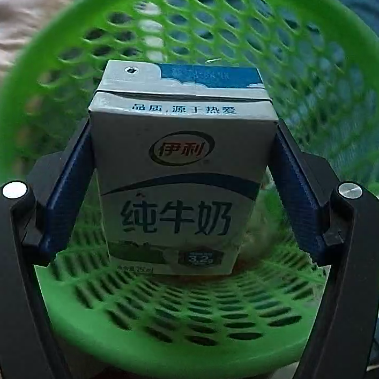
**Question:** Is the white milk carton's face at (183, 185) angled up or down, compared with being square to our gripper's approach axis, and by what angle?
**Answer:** down by 4°

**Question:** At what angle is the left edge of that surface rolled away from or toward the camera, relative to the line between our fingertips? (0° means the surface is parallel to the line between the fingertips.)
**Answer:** 0°

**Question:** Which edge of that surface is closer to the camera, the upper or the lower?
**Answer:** the upper edge

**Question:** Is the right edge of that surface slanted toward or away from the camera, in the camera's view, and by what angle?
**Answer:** 0°

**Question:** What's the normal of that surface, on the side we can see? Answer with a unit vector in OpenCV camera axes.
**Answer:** x=0.02, y=0.71, z=-0.71

